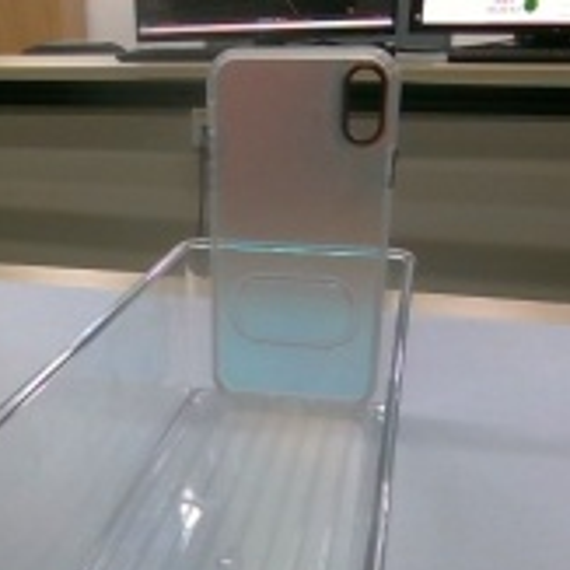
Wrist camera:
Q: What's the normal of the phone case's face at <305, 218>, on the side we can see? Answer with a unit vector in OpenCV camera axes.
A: x=-0.14, y=0.30, z=-0.94
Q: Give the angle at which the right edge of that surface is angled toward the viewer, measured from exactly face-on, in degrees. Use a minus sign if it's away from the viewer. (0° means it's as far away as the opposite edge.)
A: 7
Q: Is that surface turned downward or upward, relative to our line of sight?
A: down
